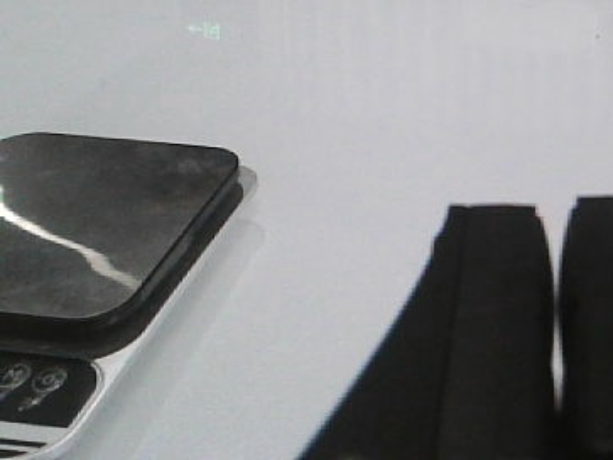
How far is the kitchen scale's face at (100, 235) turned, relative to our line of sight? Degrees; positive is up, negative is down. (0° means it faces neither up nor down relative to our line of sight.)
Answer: 57
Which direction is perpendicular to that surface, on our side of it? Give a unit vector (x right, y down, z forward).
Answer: [-0.07, -0.83, -0.56]
